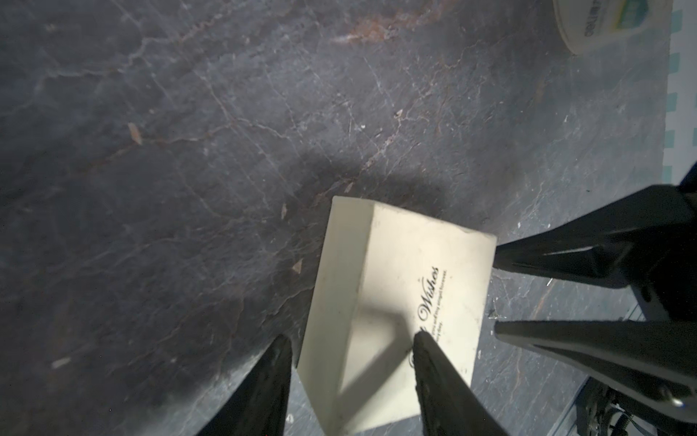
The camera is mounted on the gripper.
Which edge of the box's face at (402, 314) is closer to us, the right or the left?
the left edge
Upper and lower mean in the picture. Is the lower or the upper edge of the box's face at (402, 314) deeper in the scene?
the lower edge
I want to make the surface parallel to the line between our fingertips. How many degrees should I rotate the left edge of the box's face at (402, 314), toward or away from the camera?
turn it away from the camera by 29°
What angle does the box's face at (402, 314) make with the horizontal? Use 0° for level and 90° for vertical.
1°
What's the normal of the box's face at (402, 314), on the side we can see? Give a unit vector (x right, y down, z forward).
(0.48, 0.09, -0.87)
